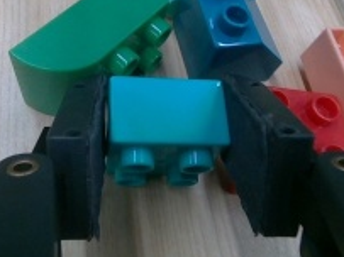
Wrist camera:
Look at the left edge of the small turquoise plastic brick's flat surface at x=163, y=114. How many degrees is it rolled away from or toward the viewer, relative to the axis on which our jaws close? toward the viewer by 9 degrees
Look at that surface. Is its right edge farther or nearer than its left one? farther
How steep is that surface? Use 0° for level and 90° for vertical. 4 degrees
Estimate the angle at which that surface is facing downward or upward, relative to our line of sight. upward by 21 degrees
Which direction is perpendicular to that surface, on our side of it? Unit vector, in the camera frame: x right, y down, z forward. (0.26, -0.32, -0.91)
